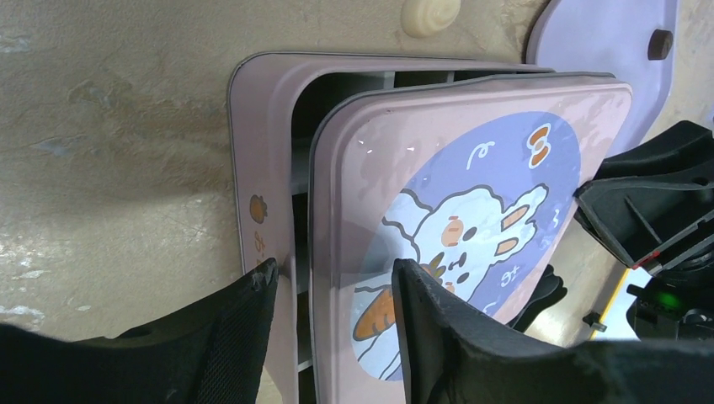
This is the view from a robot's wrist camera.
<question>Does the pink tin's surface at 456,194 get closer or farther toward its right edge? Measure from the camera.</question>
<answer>farther</answer>
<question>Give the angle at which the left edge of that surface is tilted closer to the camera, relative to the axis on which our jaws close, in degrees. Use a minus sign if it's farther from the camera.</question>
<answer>31</answer>
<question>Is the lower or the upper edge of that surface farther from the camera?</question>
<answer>the lower edge</answer>
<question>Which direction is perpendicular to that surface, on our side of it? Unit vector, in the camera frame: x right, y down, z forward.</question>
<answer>x=0.51, y=0.48, z=-0.72</answer>
